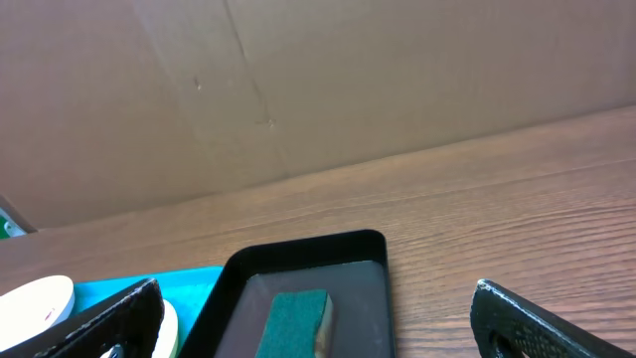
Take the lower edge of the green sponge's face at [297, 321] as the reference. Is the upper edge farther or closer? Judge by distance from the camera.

farther

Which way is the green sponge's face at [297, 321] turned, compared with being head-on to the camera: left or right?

left

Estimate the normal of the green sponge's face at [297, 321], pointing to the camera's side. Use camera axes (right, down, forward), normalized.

x=-0.27, y=-0.87, z=-0.42

